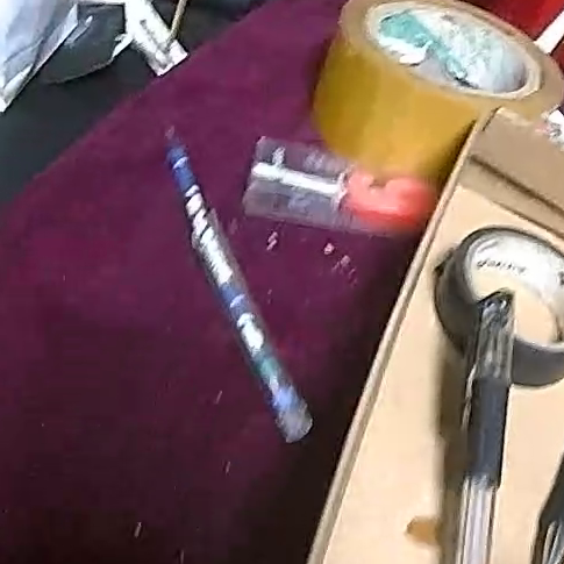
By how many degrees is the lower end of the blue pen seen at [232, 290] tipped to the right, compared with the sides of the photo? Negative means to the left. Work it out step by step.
Ends: lower [303, 439]; upper [168, 138]
Result: 24
